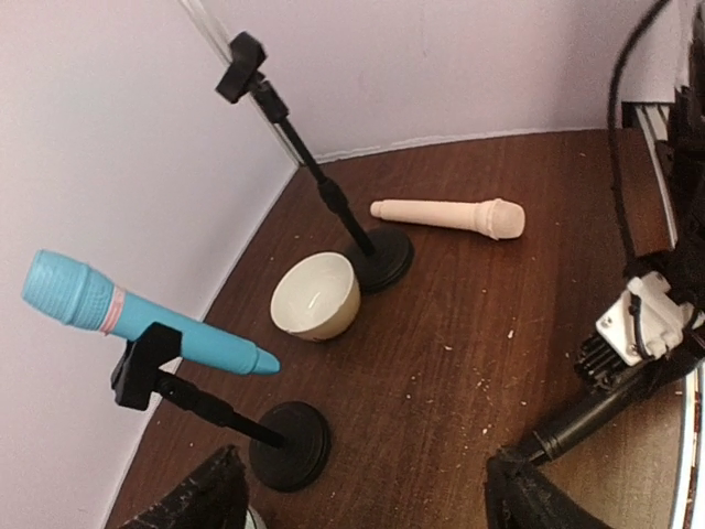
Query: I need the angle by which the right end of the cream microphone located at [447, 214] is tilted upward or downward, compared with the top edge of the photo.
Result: 5° down
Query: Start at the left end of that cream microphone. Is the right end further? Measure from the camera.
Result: no
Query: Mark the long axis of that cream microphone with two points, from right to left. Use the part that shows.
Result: [525, 222] and [370, 208]
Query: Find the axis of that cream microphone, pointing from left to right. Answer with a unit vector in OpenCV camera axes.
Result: (0.66, 0.15, -0.73)
